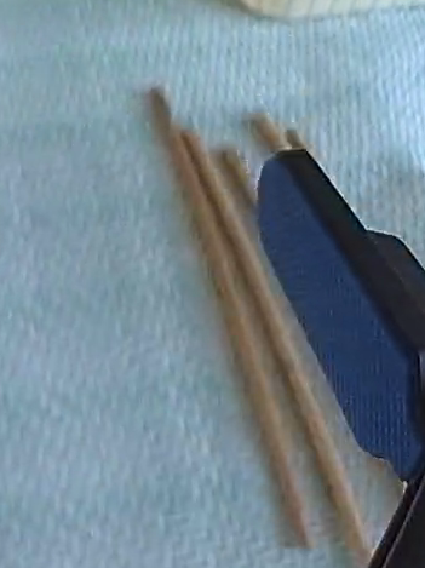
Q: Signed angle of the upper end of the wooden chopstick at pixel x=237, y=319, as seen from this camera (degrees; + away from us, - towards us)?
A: 20
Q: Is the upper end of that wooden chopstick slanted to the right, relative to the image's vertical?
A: no
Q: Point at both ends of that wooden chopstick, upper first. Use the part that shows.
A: x=160, y=86 and x=303, y=548
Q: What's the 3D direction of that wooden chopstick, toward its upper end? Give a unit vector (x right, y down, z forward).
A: [-0.29, -0.89, 0.36]
